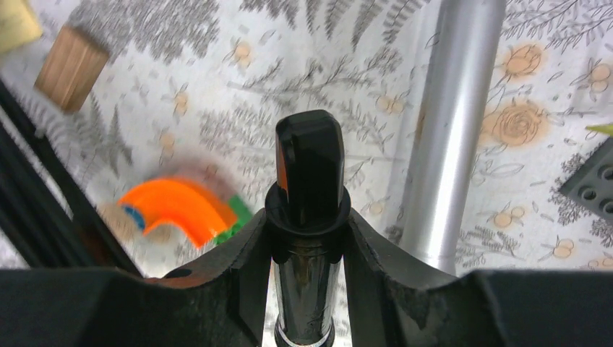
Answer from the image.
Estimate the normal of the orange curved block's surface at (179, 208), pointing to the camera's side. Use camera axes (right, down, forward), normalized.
[-0.25, 0.36, -0.90]
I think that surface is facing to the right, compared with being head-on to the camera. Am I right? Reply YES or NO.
NO
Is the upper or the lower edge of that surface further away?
the lower edge
